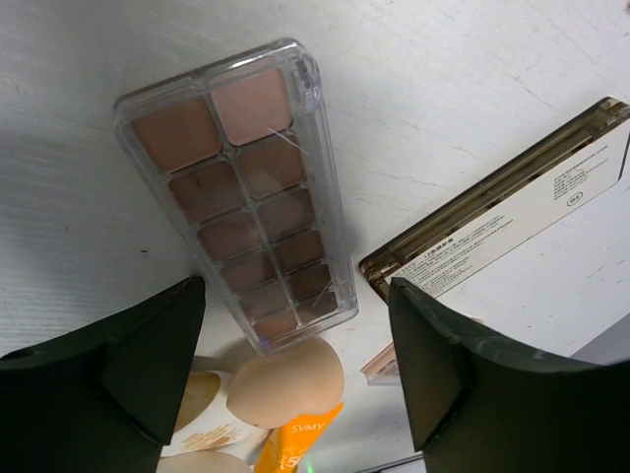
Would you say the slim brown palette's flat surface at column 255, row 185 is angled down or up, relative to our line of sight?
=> Down
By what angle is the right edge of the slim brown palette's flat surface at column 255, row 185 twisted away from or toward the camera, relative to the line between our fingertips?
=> 20 degrees away
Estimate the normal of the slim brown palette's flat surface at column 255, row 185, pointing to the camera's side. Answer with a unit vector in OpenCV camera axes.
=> x=0.35, y=0.65, z=-0.68
